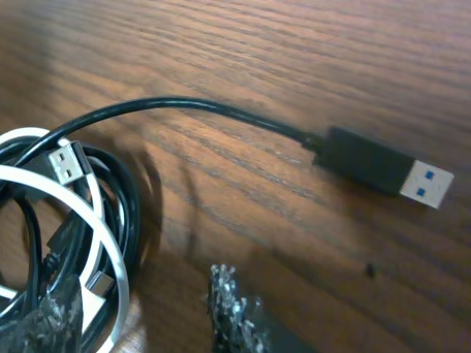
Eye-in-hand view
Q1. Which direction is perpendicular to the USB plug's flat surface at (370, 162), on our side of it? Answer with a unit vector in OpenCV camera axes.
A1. [-0.08, -0.34, -0.94]

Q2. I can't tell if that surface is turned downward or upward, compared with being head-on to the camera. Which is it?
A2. up

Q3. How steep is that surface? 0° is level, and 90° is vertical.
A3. 6 deg

